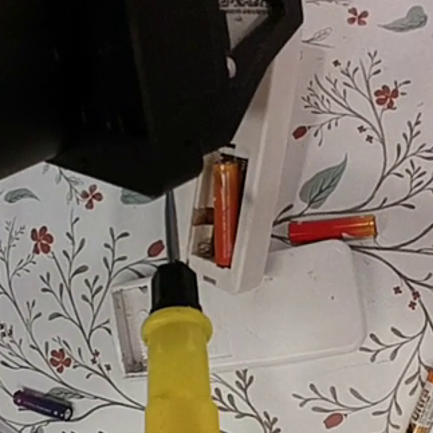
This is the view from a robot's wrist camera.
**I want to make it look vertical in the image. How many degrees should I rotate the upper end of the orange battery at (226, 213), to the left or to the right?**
turn it 4 deg left

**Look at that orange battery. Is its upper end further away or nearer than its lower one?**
nearer

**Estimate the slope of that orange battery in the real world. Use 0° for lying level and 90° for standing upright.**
20 deg

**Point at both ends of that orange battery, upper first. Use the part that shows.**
(229, 160) and (222, 267)

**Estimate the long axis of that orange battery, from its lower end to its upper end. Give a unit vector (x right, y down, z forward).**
[0.06, -0.96, -0.26]

